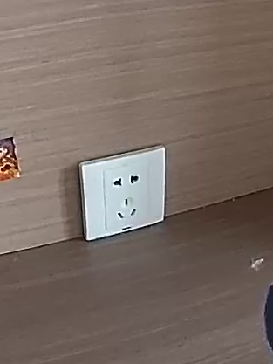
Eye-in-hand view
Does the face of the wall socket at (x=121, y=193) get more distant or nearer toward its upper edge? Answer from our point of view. Nearer.
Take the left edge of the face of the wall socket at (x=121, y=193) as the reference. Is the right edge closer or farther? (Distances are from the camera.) Farther.
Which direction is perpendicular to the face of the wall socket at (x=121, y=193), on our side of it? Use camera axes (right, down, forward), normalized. [0.39, 0.45, -0.81]
